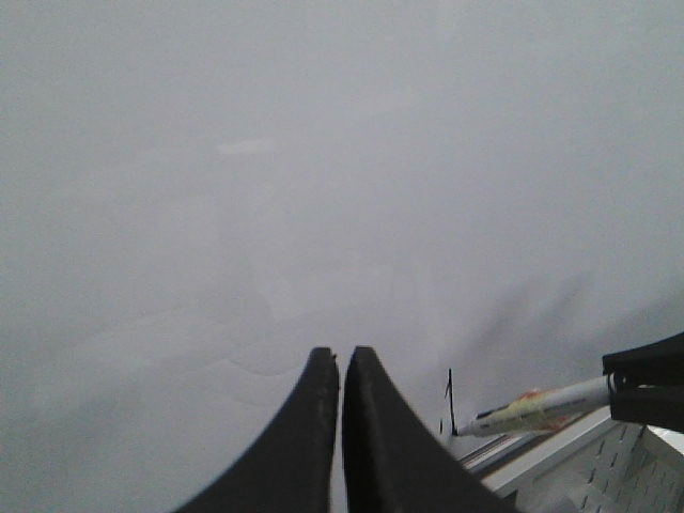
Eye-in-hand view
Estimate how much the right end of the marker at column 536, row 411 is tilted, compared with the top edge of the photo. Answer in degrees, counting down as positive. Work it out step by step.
Ends: right column 624, row 385; left column 453, row 436
Result: -16
